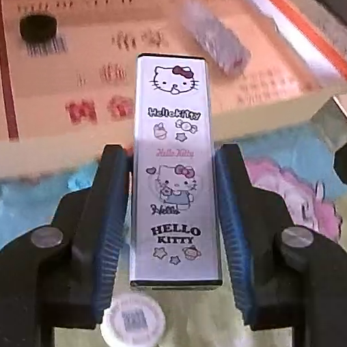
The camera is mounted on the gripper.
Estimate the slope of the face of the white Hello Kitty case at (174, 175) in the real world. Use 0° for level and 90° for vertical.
15 degrees
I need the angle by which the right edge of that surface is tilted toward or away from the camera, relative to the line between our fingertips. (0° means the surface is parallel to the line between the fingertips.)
7 degrees away
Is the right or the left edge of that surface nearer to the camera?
Left
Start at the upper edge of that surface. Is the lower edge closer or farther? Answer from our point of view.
Closer
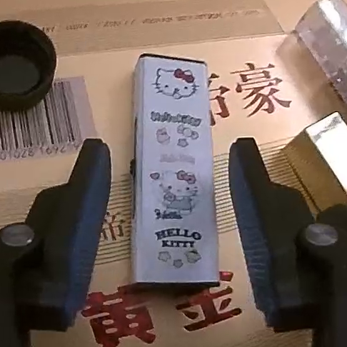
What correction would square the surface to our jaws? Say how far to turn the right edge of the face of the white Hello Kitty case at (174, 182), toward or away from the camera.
Turn it 16 degrees toward the camera
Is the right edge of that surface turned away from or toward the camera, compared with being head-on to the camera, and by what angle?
18 degrees away
